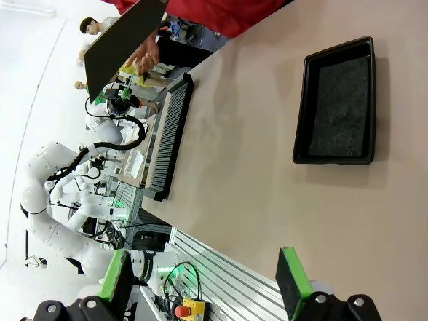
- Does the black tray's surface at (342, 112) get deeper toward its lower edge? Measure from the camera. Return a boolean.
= False
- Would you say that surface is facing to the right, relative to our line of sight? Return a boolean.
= False
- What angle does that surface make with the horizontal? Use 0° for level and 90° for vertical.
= 1 degree
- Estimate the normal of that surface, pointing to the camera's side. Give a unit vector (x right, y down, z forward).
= x=-0.85, y=-0.25, z=-0.46
